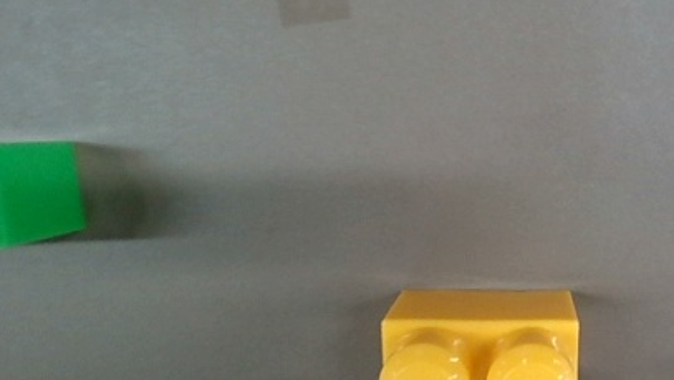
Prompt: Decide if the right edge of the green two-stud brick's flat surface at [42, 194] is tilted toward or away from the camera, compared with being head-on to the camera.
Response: Away

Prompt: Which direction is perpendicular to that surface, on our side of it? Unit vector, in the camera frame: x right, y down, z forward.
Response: x=0.95, y=-0.10, z=-0.29

